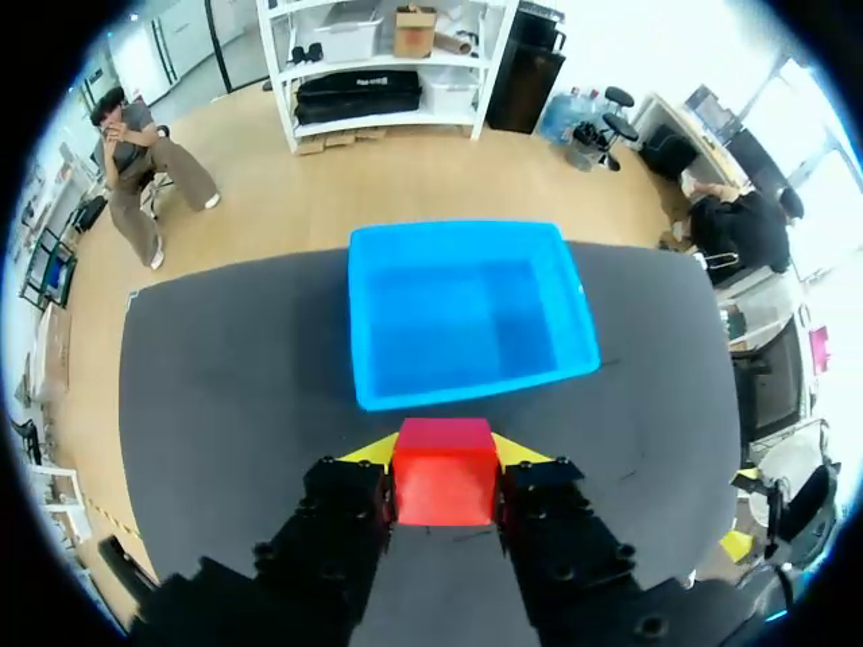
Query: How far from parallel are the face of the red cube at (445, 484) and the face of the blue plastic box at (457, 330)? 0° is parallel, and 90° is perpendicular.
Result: 17°
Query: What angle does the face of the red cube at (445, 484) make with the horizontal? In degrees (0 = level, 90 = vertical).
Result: 18°
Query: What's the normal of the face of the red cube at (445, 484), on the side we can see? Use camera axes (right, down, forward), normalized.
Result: [-0.03, -0.03, -1.00]
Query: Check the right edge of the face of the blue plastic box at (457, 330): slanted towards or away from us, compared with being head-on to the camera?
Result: Away from us
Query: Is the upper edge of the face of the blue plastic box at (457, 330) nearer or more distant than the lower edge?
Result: More distant
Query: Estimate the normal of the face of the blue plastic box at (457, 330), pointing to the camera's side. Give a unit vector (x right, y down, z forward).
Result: [0.11, -0.29, -0.95]
